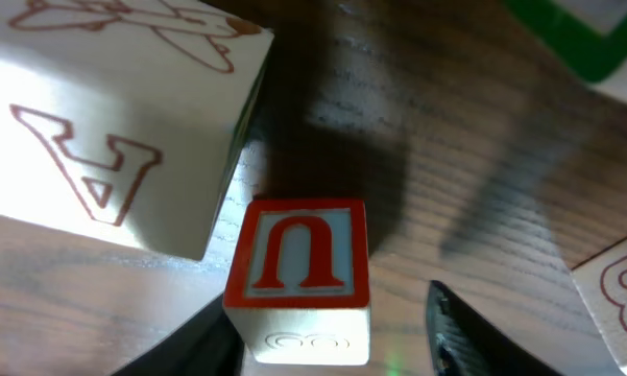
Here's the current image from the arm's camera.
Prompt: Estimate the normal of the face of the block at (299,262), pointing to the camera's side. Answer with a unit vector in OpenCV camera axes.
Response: [-0.09, -0.66, -0.75]

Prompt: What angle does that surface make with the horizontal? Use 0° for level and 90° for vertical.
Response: 85°

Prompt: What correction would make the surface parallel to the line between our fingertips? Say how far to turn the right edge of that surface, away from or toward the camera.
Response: turn it away from the camera by 3°

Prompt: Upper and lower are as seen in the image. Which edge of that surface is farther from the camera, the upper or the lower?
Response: upper

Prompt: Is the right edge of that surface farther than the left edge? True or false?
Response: false

